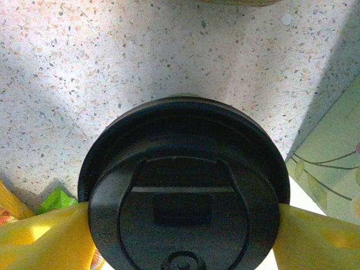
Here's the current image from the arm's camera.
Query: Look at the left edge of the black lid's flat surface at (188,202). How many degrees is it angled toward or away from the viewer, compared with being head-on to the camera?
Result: Toward the viewer by 2 degrees
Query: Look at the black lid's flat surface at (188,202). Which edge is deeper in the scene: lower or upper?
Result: The lower edge
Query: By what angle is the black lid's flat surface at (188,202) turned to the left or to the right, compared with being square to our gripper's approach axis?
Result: To the right by 1 degree
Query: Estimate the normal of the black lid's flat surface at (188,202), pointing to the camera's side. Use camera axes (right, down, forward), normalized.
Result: [-0.01, 0.25, -0.97]
